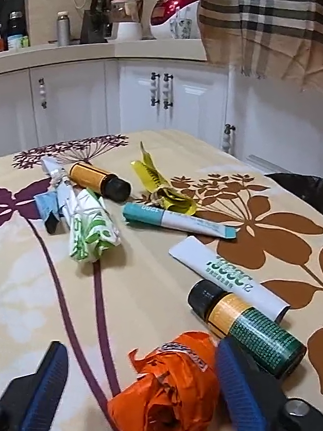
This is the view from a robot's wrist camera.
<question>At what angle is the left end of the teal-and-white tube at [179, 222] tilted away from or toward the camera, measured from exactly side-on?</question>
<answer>2° away</answer>
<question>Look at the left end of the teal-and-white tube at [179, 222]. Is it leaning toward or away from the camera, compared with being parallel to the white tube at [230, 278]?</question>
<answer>toward</answer>
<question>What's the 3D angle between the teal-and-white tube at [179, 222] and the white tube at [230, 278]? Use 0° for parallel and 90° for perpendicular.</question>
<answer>47°</answer>
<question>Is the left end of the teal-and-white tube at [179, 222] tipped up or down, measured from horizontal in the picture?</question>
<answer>up</answer>
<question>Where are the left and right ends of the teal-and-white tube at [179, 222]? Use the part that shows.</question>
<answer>[121, 210] and [236, 235]</answer>
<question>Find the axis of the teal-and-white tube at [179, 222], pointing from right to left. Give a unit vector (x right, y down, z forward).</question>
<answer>(-0.97, -0.21, 0.10)</answer>
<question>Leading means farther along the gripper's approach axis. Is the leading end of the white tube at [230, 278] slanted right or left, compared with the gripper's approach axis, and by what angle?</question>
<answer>32° left</answer>
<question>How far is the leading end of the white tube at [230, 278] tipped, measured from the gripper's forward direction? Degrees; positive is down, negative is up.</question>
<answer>-14</answer>
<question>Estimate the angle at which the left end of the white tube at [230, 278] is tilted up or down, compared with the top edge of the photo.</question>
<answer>33° up</answer>
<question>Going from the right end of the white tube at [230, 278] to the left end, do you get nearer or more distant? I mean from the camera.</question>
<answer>more distant</answer>
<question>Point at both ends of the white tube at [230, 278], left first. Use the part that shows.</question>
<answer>[173, 242] and [286, 314]</answer>
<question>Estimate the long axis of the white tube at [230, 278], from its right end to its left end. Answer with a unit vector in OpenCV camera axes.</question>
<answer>(-0.57, -0.30, 0.77)</answer>
